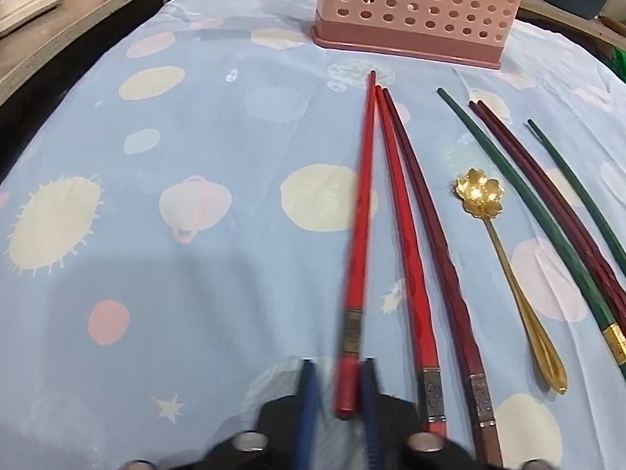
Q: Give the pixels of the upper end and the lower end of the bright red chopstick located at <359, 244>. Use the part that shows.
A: <372, 71> and <343, 418>
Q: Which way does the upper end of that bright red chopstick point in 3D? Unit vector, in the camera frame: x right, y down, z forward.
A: [0.14, -0.77, 0.63]
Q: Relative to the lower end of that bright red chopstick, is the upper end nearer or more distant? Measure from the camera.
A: more distant
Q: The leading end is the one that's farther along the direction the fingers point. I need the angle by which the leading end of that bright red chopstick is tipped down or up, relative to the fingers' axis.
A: 41 degrees up
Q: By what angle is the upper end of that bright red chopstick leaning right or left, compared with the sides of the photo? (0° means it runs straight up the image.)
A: 5 degrees right
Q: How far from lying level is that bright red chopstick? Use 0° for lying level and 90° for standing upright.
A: 0 degrees
